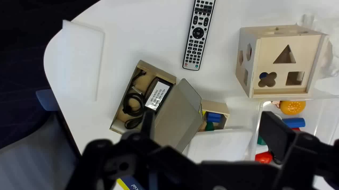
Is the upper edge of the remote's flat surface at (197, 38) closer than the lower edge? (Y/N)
Y

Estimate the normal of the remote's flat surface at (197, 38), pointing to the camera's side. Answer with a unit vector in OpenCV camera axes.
x=-0.08, y=0.46, z=-0.89

